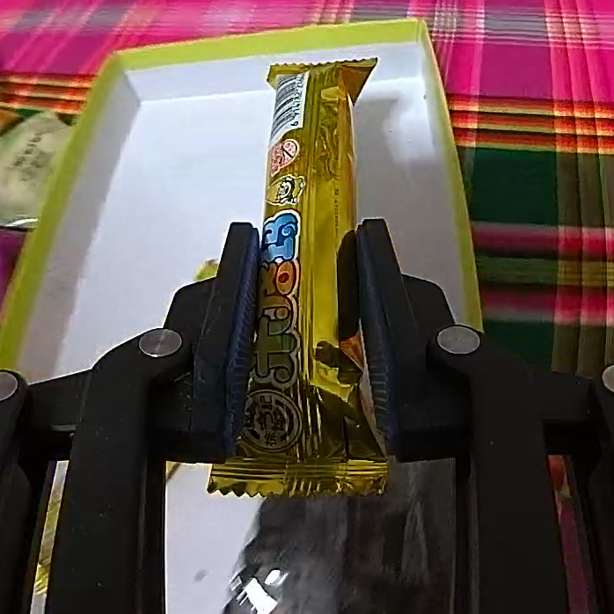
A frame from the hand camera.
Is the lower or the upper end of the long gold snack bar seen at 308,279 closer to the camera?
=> lower
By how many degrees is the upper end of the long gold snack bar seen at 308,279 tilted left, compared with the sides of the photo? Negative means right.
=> -1
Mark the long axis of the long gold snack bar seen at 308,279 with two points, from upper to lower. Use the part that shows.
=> 312,57 and 302,497
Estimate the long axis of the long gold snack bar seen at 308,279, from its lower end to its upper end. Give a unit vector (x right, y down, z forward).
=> x=0.02, y=-0.92, z=0.39
